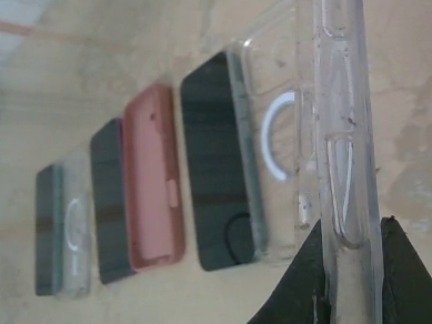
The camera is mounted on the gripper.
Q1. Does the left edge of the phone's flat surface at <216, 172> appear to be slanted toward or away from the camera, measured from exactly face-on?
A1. away

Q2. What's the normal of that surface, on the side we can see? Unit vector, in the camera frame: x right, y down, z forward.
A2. (-0.84, 0.01, -0.54)

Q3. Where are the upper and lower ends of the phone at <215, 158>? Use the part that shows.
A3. <203, 54> and <228, 267>

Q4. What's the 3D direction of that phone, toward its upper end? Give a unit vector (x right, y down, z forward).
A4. (-0.13, -0.98, 0.17)

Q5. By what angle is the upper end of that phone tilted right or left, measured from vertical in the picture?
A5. left by 7 deg

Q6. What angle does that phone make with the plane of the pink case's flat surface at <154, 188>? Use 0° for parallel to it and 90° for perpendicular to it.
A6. 1 deg

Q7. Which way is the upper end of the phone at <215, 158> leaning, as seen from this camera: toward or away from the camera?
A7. away

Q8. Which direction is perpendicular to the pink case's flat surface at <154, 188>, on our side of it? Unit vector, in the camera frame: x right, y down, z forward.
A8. (-0.84, 0.00, -0.54)

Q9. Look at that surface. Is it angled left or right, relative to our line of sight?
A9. left

